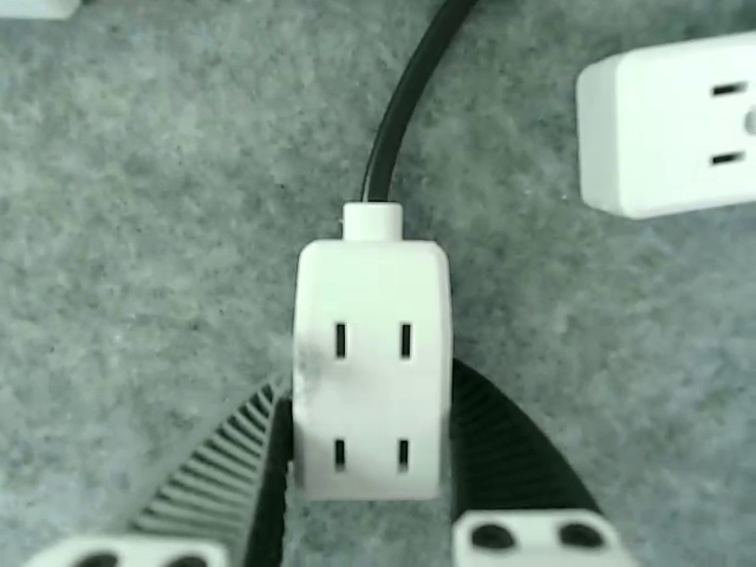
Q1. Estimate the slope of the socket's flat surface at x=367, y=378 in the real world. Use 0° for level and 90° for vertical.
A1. 15 degrees

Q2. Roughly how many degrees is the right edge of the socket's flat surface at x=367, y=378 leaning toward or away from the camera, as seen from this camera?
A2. 4 degrees toward the camera

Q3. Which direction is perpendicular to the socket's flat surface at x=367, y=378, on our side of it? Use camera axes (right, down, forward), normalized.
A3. x=-0.05, y=0.06, z=-1.00

